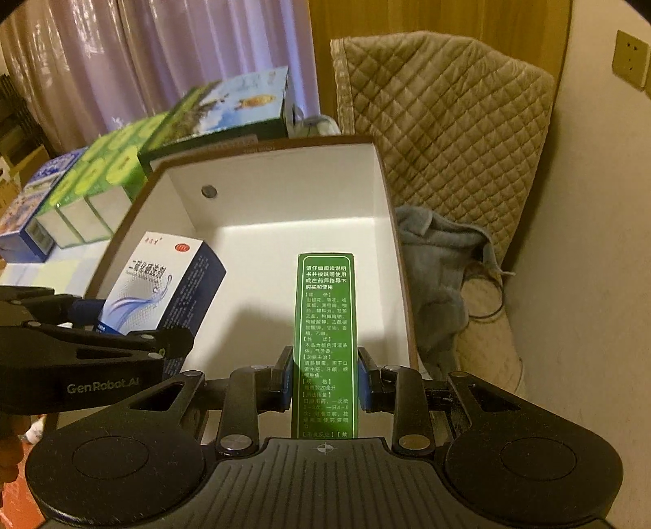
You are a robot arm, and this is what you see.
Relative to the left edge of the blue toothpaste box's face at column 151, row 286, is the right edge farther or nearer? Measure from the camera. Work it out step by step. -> Normal (right, down, forward): (-0.10, -0.57, -0.82)
Result: nearer
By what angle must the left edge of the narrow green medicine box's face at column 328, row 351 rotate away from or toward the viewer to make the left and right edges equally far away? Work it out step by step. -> Normal (right, down, forward): (-0.03, -0.52, -0.85)
Result: turn it 1 deg toward the viewer
